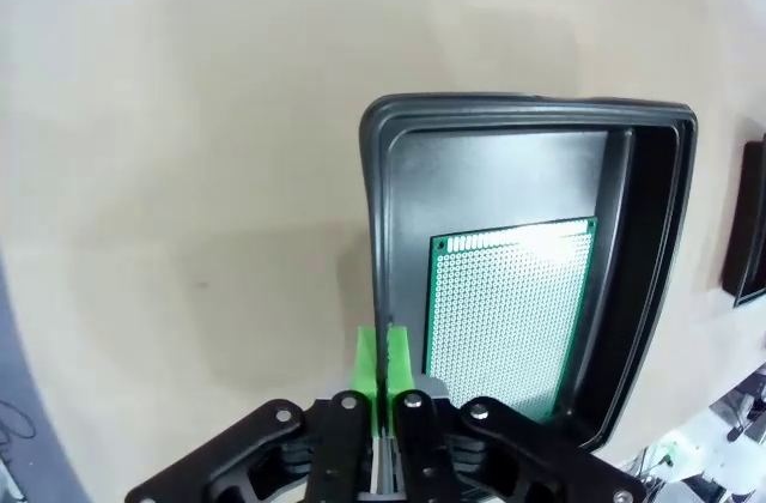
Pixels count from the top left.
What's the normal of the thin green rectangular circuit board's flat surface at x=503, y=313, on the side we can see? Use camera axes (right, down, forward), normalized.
x=0.24, y=0.42, z=-0.88
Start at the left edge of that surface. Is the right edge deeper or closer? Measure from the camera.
deeper
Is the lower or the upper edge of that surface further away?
lower
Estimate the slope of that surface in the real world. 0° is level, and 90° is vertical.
8 degrees
